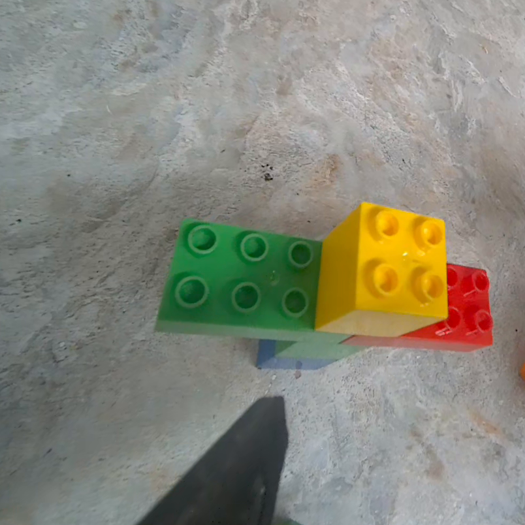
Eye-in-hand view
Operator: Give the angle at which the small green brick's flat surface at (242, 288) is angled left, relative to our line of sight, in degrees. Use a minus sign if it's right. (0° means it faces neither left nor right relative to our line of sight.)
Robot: -9
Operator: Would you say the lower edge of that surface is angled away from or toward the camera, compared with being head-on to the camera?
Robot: Toward.
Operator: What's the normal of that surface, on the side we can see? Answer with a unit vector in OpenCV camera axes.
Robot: (0.19, -0.25, -0.95)
